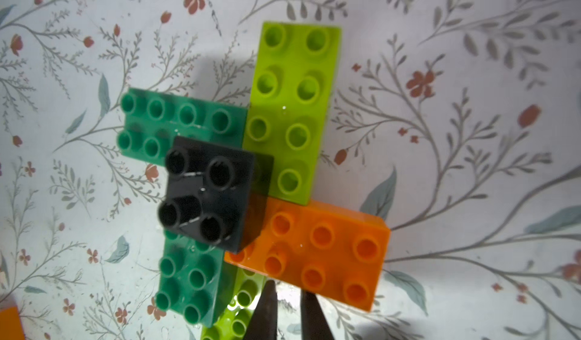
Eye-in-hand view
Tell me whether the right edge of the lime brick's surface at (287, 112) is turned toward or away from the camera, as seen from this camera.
toward
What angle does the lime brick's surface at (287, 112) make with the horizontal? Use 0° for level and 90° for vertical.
3 degrees
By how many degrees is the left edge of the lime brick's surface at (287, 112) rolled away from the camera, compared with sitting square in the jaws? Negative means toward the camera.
10
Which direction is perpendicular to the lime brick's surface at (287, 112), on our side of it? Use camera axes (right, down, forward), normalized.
[-0.18, 0.01, -0.98]
